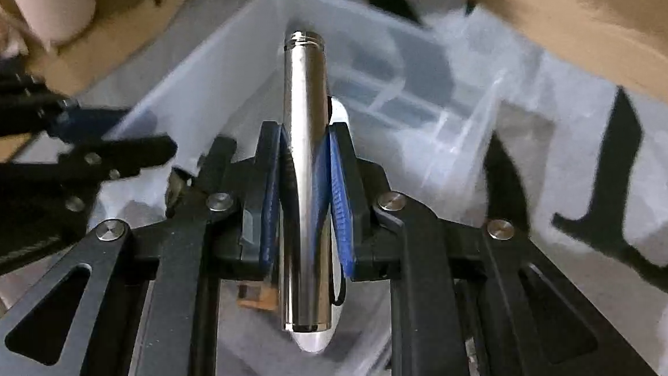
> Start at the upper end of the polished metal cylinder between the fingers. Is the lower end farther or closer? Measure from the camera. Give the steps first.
Ends: lower (305, 332); upper (306, 31)
Axis, upper to lower (right, down, forward): x=0.02, y=0.99, z=-0.12
Result: closer
